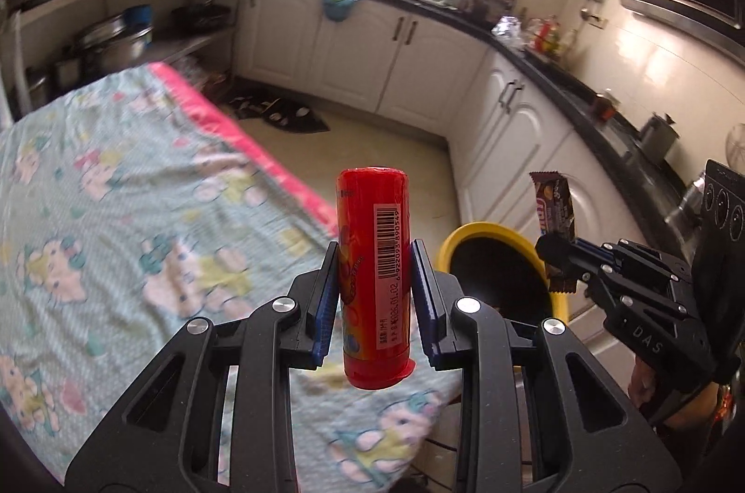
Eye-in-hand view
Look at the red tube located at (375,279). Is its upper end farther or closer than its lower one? closer
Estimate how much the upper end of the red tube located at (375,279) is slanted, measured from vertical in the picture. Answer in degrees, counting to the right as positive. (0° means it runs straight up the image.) 0
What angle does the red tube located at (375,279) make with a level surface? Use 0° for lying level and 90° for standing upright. 39 deg
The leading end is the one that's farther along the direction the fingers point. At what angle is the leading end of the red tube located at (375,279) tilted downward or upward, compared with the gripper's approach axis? 68 deg upward
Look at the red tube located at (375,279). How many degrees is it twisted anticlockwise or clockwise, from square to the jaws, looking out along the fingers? 0 deg
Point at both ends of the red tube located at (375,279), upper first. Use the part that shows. (375,167) and (375,389)
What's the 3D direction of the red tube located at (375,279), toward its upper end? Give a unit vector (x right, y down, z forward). [0.00, -0.99, -0.11]
